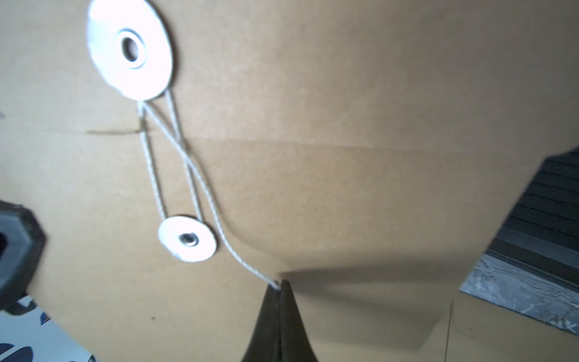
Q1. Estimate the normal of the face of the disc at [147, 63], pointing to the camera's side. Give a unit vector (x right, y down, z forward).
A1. [-0.15, 0.45, -0.88]

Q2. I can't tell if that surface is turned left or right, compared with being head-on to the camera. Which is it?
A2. Left

